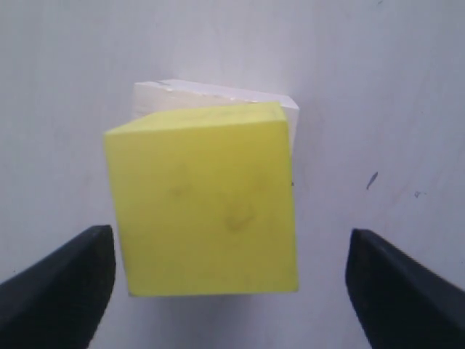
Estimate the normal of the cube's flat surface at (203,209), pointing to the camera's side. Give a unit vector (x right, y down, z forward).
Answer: (-0.04, 0.27, -0.96)
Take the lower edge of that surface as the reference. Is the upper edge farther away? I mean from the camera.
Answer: No.
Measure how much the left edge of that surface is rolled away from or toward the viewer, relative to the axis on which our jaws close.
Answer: Away by 3 deg.
